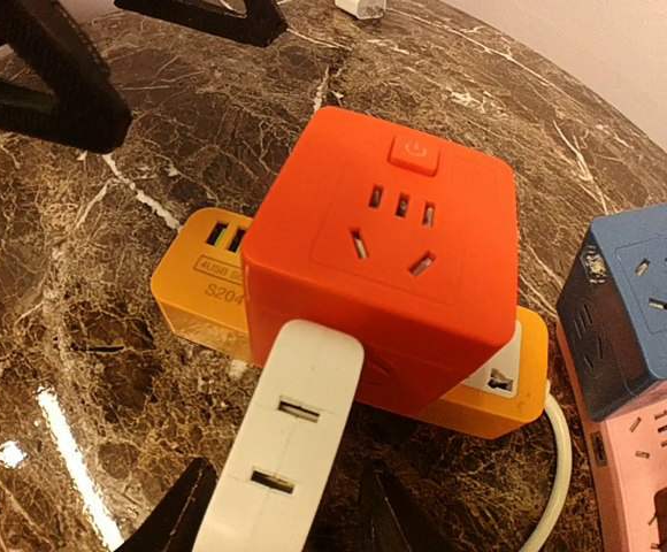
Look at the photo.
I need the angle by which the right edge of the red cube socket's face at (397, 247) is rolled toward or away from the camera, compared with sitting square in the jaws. 2 degrees away
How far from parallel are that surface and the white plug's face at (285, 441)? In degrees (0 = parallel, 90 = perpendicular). 2 degrees
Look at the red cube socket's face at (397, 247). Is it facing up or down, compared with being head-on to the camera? up
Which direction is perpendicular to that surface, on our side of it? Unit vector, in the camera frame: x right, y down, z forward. x=0.11, y=-0.53, z=-0.84
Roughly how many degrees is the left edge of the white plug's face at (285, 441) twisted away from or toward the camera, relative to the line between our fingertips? 3 degrees toward
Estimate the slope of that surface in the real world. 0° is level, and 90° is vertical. 0 degrees
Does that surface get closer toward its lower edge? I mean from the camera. yes
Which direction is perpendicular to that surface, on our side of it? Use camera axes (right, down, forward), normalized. x=0.13, y=-0.55, z=-0.82
